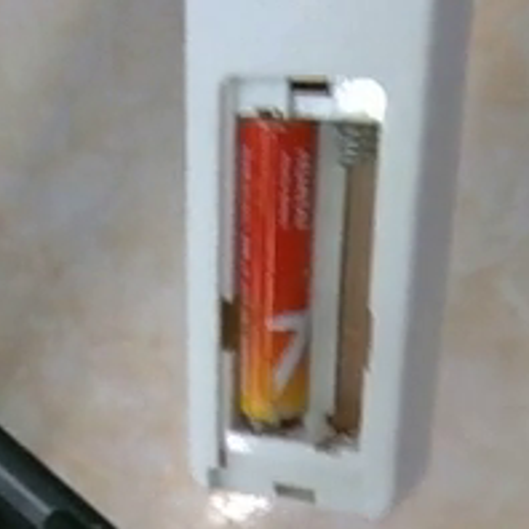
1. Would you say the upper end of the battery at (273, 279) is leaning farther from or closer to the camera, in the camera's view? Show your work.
Ends: upper (275, 119); lower (271, 428)
Axis, lower to upper (right, down, forward): [0.01, -0.98, -0.19]
Result: Closer.
